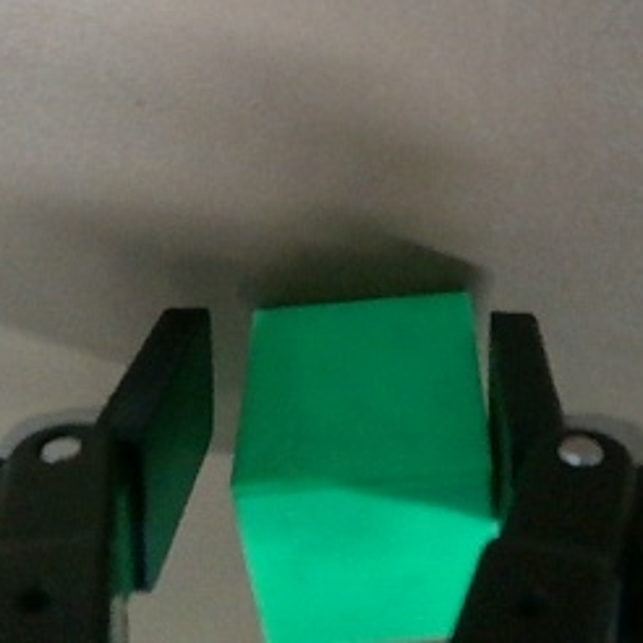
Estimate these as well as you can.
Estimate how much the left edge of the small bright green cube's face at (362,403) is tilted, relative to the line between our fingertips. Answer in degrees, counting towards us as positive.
-1
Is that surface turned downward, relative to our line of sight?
No.
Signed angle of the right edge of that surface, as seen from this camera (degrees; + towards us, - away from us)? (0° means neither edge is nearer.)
4
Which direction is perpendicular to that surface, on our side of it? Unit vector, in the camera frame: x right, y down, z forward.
(-0.08, -0.70, -0.71)
